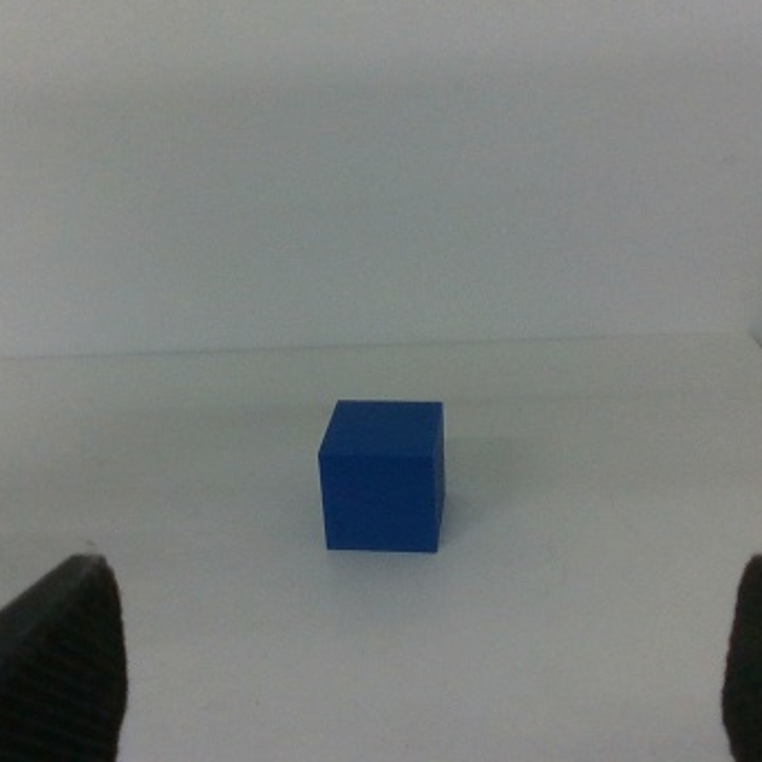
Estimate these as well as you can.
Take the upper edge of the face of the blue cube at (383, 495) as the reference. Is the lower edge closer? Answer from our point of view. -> no
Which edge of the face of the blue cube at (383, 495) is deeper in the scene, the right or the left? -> left
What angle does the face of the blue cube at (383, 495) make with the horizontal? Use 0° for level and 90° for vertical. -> 85 deg
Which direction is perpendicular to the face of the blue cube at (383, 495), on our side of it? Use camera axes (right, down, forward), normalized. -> (-0.12, 0.51, -0.85)
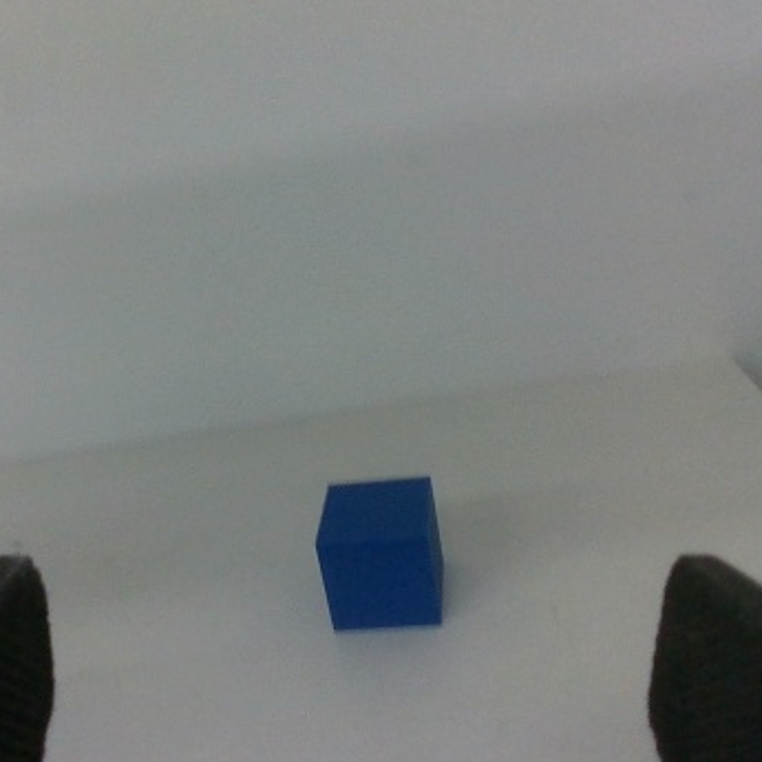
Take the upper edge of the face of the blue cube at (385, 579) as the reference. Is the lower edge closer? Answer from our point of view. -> no
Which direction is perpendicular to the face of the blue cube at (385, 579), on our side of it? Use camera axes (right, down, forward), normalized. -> (-0.01, 0.42, -0.91)
